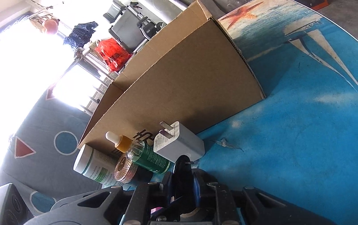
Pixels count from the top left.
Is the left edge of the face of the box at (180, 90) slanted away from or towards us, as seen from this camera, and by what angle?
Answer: 2 degrees away
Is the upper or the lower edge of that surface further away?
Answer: lower
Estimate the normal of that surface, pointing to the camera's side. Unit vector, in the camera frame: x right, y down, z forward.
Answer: [-0.03, 0.70, -0.71]
